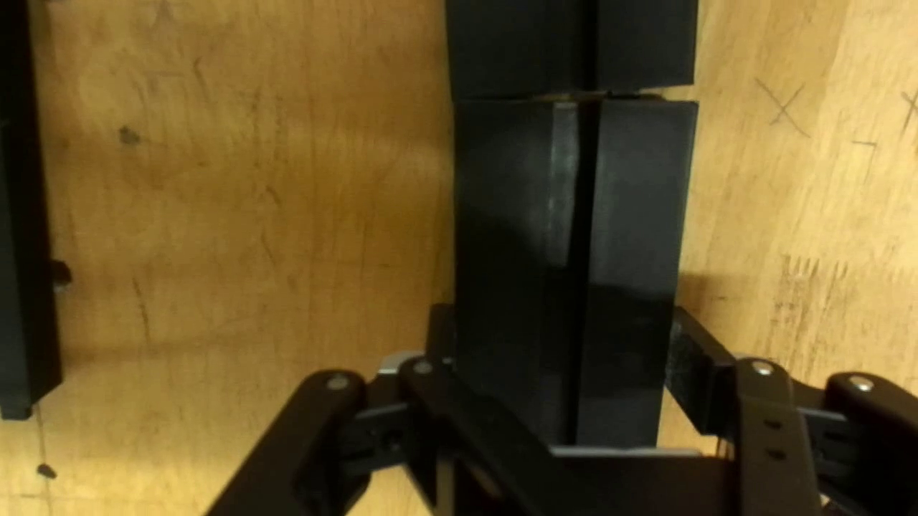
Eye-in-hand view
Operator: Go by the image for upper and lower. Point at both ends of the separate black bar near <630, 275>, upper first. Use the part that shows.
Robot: <650, 99> and <610, 451>
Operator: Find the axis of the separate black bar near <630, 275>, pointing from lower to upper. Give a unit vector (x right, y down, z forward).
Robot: [0.01, -0.96, -0.29]
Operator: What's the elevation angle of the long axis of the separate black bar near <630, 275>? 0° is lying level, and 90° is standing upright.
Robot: 1°
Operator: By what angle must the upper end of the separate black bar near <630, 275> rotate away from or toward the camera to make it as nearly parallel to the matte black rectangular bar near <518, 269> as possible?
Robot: turn it toward the camera by 2°
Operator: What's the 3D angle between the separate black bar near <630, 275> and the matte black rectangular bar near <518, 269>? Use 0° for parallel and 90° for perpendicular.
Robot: 4°
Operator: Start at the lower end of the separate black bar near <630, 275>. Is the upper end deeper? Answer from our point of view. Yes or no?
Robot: no
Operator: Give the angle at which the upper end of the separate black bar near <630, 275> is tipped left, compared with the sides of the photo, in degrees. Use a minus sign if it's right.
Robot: -7
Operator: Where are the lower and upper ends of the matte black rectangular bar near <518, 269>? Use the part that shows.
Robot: <523, 443> and <513, 98>
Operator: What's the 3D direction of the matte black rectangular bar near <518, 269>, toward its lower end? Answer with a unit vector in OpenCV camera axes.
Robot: [0.06, 0.95, 0.29]
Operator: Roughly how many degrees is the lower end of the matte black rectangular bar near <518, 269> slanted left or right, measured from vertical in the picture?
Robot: right by 2°
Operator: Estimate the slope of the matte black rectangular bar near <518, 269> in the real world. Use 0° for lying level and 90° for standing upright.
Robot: 1°
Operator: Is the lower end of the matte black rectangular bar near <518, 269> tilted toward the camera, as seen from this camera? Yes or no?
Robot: no
